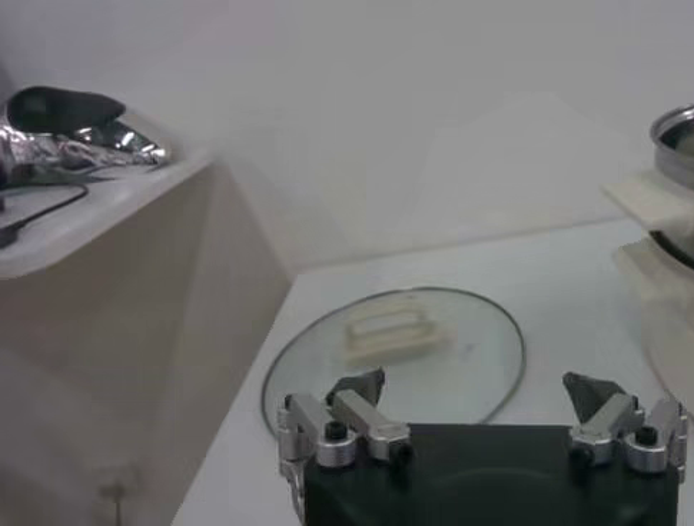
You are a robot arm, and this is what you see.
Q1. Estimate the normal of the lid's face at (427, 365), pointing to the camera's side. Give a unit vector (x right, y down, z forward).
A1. x=-0.24, y=-0.87, z=-0.44

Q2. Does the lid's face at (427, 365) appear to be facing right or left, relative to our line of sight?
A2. Left.

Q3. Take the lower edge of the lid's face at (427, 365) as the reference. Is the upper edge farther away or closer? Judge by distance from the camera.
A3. Farther away.

